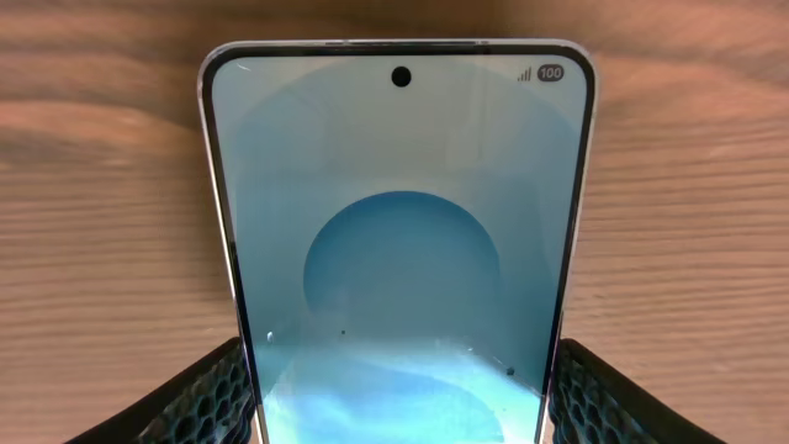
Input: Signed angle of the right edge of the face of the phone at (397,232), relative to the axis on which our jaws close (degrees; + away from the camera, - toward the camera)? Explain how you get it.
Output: Normal (right, down, forward): x=0.03, y=0.34, z=-0.94
Line between the fingertips: x=1.00, y=0.01, z=-0.01
Result: 2
